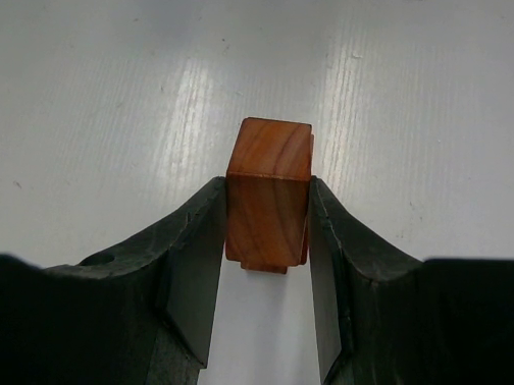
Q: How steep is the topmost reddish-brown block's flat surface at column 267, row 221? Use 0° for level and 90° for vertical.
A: 43 degrees
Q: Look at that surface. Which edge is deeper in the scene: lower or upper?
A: Lower
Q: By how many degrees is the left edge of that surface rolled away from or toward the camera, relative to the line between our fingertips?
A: Away by 2 degrees
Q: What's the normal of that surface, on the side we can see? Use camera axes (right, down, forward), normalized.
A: (-0.09, 0.58, -0.81)
